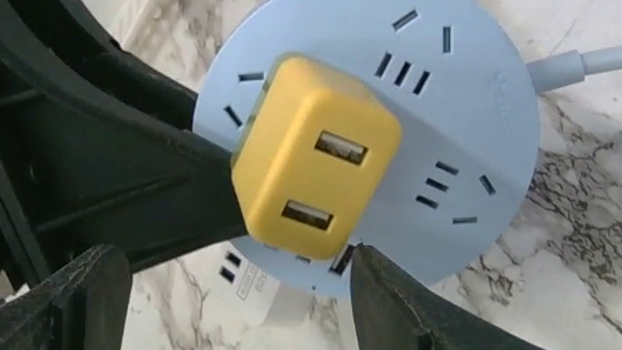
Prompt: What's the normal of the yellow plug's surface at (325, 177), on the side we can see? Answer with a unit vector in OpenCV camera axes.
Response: [0.15, 0.38, -0.91]

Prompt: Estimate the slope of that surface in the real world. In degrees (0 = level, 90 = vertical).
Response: 58 degrees

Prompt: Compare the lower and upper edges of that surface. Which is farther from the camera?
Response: lower

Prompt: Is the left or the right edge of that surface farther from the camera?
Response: right

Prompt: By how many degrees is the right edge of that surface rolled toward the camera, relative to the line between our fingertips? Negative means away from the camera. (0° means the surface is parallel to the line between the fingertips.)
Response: -4

